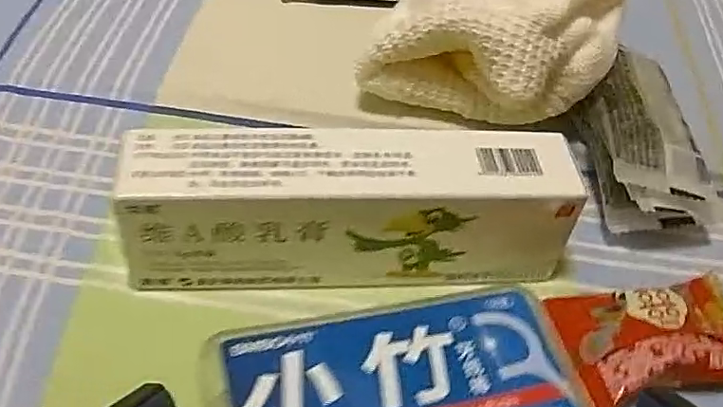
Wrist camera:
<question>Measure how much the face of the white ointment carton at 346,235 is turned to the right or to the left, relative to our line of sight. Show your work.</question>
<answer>Normal (right, down, forward): (0.12, 0.69, -0.71)
Result: 9 degrees right</answer>
